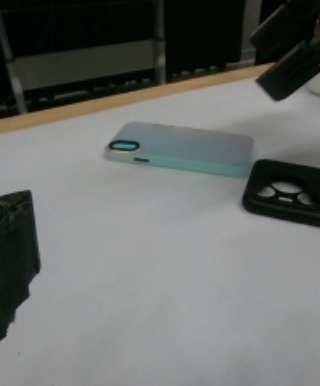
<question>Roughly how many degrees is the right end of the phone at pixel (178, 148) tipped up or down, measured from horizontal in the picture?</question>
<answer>6° down</answer>
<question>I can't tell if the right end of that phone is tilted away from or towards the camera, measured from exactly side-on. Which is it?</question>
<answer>towards</answer>
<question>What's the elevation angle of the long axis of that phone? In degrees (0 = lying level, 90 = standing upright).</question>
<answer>1°</answer>
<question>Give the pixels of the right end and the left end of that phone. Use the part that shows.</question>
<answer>(251, 156) and (106, 140)</answer>
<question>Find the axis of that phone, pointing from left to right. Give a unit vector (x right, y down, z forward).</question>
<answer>x=0.97, y=0.13, z=-0.19</answer>
